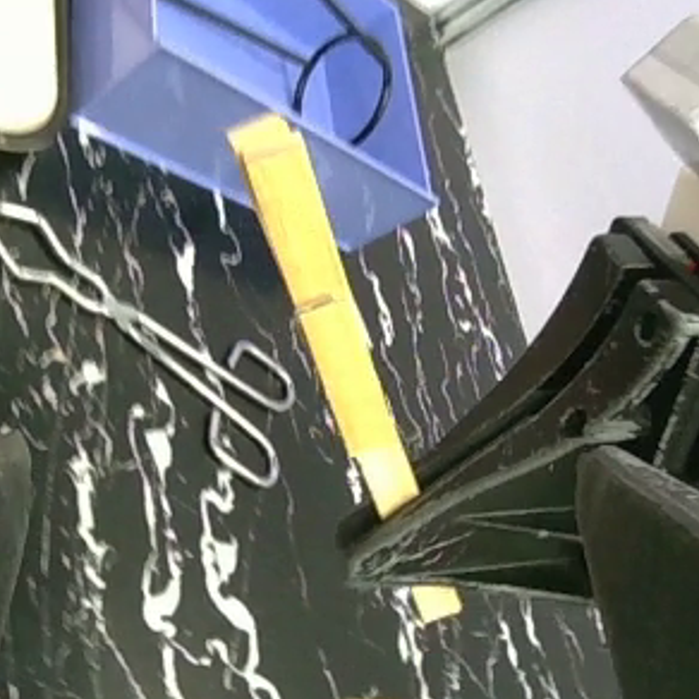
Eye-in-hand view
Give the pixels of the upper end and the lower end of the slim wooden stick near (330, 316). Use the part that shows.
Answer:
(263, 117) and (396, 513)
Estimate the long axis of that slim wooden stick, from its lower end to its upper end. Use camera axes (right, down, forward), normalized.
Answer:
[-0.25, -0.77, -0.58]
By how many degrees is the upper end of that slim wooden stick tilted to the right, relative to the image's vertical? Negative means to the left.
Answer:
-18
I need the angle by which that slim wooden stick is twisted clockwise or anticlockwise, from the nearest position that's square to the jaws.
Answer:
anticlockwise by 17 deg
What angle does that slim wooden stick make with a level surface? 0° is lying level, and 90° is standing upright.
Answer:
24 deg
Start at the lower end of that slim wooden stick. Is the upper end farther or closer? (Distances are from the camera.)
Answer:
closer
